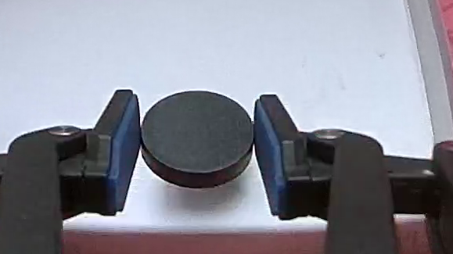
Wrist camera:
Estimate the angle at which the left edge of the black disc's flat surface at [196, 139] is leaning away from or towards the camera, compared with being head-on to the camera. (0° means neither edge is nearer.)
away by 4°
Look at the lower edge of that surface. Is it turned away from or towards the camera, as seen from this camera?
towards
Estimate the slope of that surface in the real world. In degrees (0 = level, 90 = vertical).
10°
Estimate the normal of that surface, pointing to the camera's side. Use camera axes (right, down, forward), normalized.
[-0.02, -0.59, -0.80]
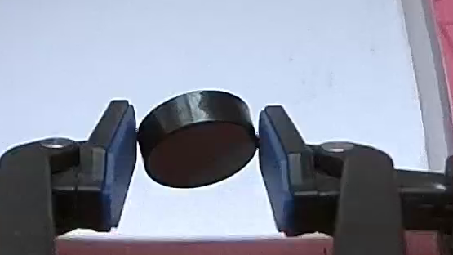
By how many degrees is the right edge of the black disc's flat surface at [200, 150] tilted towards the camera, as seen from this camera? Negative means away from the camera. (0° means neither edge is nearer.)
-5
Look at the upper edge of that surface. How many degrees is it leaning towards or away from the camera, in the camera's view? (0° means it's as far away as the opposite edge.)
towards by 42°
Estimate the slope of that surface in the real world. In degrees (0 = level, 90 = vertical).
73°
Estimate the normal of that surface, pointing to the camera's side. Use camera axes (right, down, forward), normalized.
[0.11, 0.63, -0.77]
